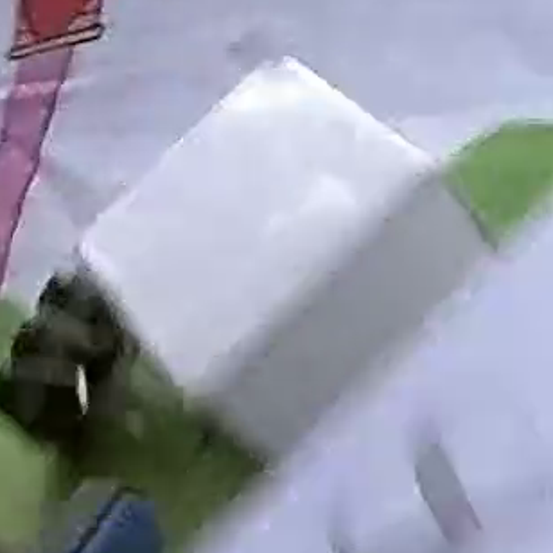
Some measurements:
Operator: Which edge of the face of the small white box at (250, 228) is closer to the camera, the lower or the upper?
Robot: Lower.
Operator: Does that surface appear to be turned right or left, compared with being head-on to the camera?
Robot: Left.
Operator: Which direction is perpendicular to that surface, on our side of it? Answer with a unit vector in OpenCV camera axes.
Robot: [-0.48, -0.50, -0.73]
